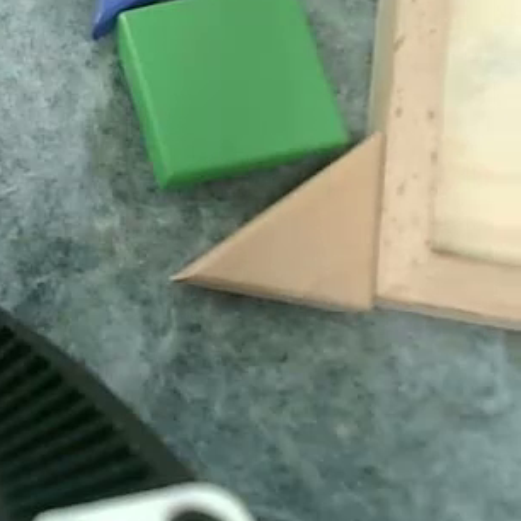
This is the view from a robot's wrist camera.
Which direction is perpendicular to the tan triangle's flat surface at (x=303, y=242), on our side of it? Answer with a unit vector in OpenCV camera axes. [0.29, -0.15, -0.94]
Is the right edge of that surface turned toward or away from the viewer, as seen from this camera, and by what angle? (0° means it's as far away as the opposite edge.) Away by 20 degrees.
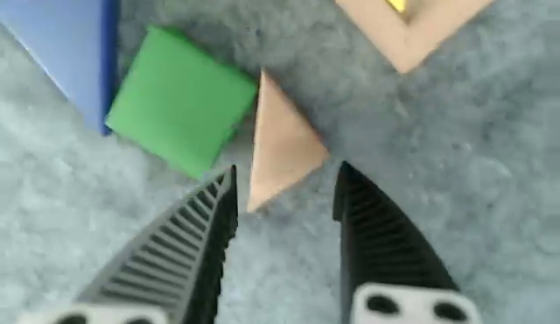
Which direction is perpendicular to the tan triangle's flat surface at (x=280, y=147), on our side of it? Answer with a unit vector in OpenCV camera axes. [-0.05, 0.40, -0.91]
